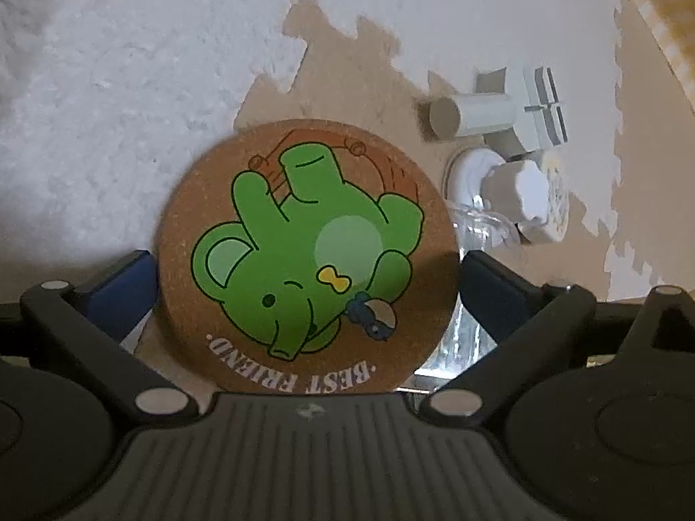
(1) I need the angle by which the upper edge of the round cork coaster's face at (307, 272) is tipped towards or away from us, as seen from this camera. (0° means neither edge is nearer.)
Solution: away from us by 2°
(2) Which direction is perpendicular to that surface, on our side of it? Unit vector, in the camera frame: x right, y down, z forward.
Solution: [0.21, -0.06, -0.98]
